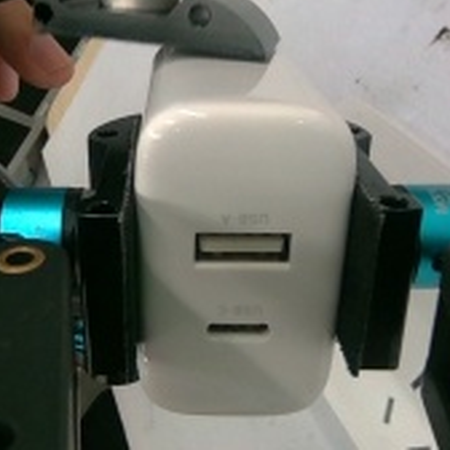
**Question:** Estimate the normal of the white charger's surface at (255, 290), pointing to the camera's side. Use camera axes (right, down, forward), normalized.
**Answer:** (0.09, 0.44, -0.89)

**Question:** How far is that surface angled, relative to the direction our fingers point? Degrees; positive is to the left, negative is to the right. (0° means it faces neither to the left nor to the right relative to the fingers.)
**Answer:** 1

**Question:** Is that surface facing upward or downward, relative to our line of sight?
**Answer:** down

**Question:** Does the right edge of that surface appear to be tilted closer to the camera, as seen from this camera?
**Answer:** nope

